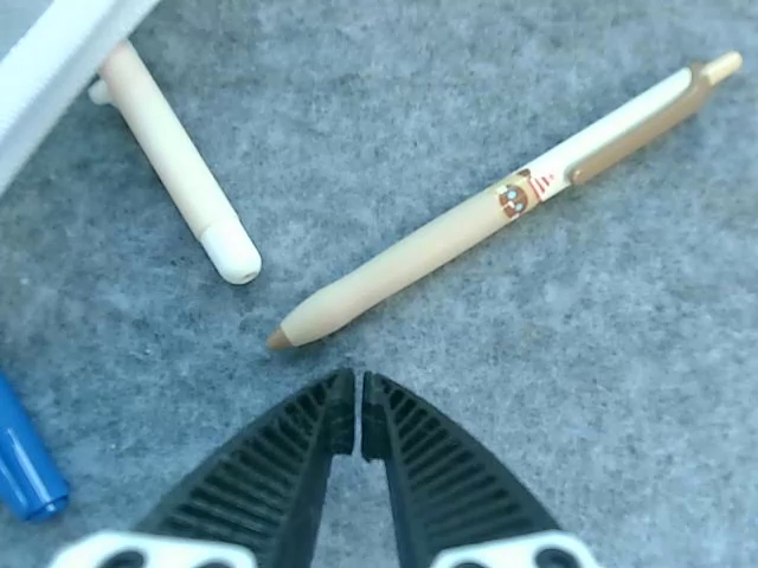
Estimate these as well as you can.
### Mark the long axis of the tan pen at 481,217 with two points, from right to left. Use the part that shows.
742,58 and 269,346

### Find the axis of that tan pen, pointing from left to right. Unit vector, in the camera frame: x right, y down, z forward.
(0.85, -0.52, 0.03)

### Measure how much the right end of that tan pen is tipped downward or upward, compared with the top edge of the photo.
31° up

